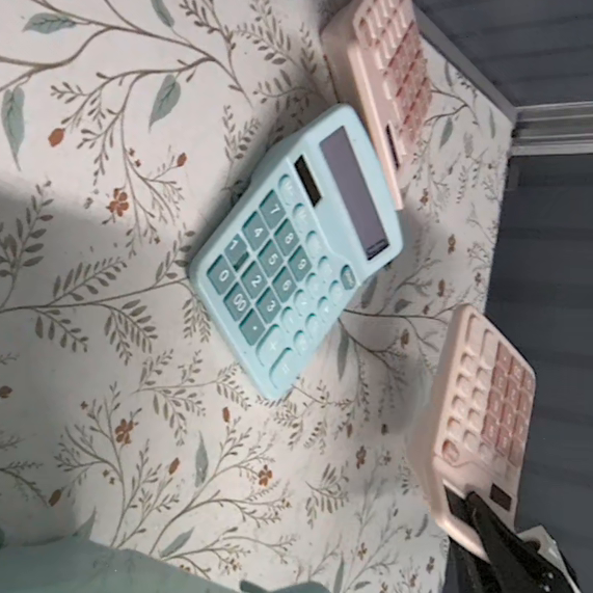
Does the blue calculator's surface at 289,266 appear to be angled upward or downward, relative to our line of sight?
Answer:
down
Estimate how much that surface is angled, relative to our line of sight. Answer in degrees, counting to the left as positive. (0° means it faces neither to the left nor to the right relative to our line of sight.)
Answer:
-48
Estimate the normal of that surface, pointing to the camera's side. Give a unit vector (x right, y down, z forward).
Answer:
x=0.74, y=0.20, z=-0.65
